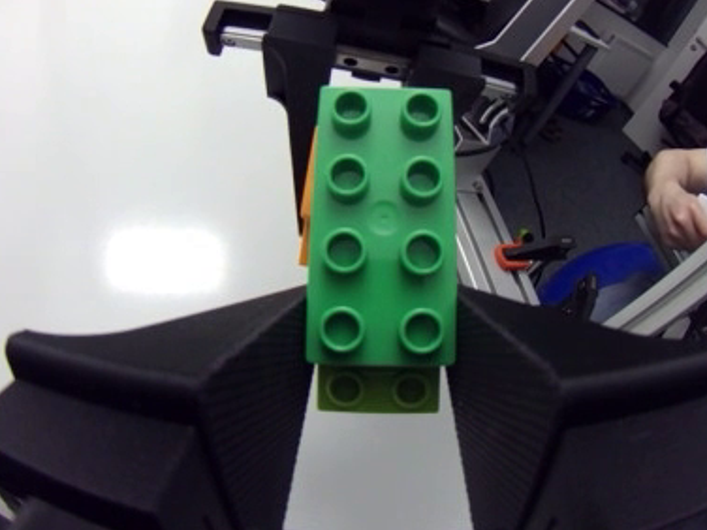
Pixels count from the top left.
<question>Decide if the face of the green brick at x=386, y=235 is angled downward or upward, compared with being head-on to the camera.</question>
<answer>Up</answer>
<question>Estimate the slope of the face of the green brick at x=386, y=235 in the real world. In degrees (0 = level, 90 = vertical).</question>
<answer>35°</answer>
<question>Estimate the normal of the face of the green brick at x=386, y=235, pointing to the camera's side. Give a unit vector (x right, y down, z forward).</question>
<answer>x=-0.07, y=-0.08, z=-0.99</answer>
